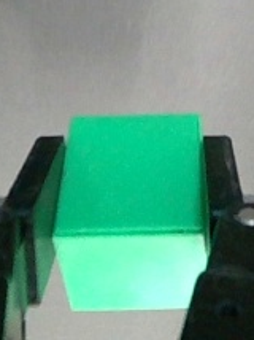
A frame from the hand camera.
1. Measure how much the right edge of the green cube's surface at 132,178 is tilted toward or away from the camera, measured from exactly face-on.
Toward the camera by 4°.
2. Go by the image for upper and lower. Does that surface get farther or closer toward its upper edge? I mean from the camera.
Farther.
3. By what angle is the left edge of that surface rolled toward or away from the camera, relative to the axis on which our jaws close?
0°.
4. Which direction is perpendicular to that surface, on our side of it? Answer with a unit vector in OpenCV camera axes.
(-0.06, -0.60, -0.79)
